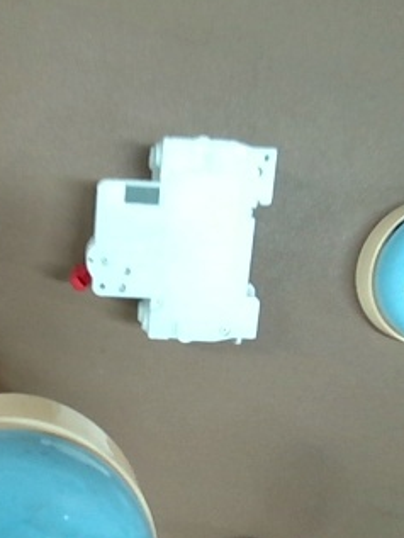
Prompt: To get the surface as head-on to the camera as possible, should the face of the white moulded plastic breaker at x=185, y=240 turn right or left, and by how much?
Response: turn it 9 degrees left

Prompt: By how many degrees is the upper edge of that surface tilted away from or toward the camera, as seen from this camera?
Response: 4 degrees toward

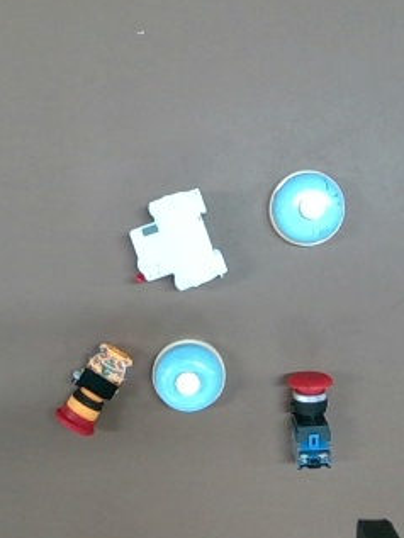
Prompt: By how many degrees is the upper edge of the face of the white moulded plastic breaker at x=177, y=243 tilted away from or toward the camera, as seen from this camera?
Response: 1 degree toward

